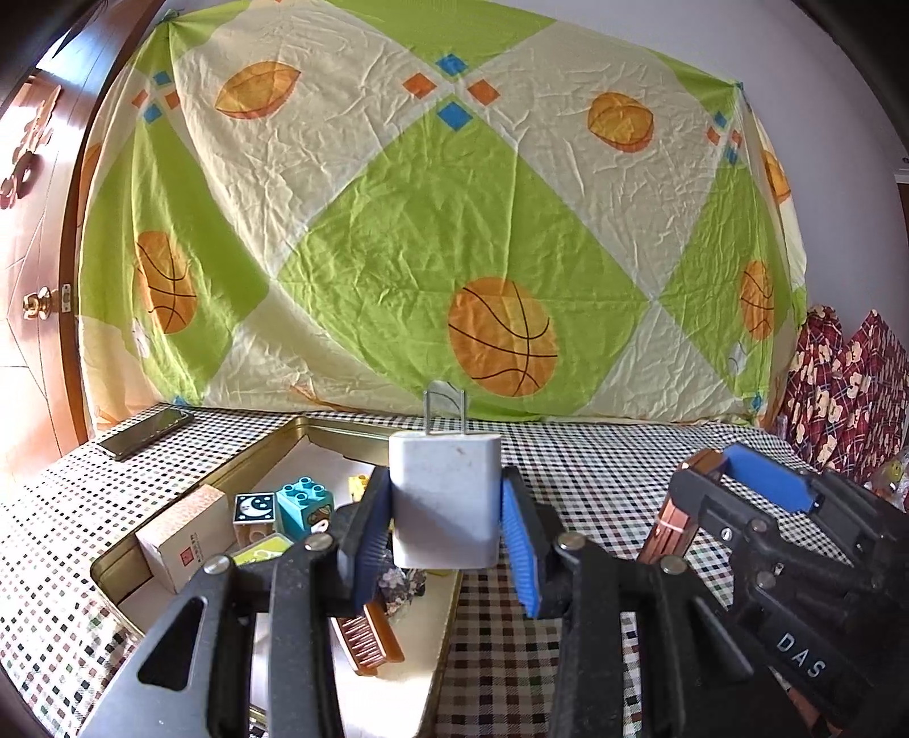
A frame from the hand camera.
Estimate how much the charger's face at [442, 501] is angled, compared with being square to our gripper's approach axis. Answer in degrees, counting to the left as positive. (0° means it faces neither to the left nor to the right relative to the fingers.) 3
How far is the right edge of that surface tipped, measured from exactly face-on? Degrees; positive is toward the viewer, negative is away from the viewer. 2
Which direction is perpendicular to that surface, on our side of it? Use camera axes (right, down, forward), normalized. x=0.00, y=-0.04, z=-1.00
